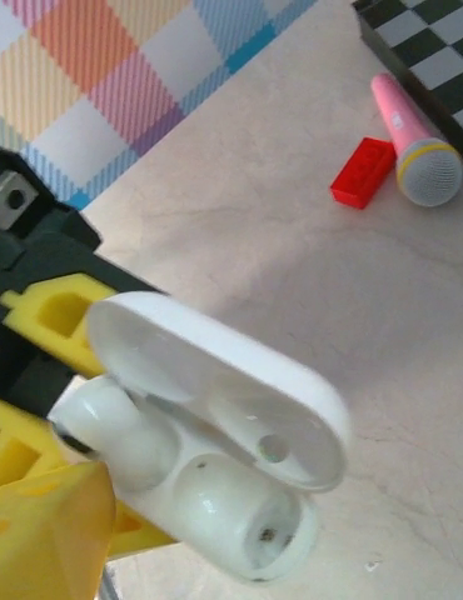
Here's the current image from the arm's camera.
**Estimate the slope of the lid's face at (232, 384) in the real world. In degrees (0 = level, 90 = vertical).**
56°

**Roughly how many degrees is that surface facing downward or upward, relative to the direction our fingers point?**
down by 7°

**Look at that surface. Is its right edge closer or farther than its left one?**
closer

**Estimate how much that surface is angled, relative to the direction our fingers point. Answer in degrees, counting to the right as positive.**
-31

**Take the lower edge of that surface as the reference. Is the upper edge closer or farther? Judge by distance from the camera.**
closer

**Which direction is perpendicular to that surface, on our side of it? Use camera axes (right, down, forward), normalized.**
(-0.59, 0.47, -0.66)

